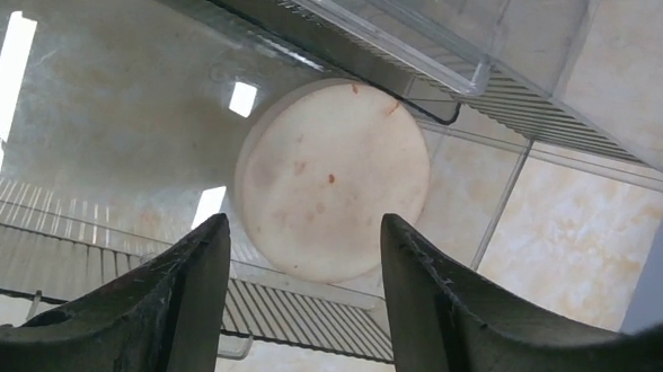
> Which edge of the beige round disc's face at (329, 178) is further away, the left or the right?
Right.
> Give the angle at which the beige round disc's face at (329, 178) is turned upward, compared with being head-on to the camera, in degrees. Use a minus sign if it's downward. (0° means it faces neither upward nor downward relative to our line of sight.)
-18
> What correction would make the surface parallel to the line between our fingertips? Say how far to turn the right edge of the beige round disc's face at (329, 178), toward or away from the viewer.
Turn it 23 deg toward the viewer.
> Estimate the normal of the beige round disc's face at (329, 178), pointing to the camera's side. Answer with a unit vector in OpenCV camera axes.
x=0.42, y=0.29, z=-0.86
